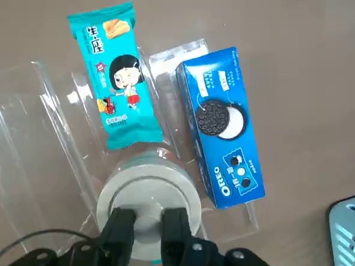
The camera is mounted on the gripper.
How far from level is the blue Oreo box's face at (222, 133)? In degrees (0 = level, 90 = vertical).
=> 1 degree
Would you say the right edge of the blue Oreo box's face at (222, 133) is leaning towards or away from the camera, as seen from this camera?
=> away from the camera
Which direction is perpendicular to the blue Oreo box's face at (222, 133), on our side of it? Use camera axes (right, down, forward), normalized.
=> [0.11, 0.11, -0.99]
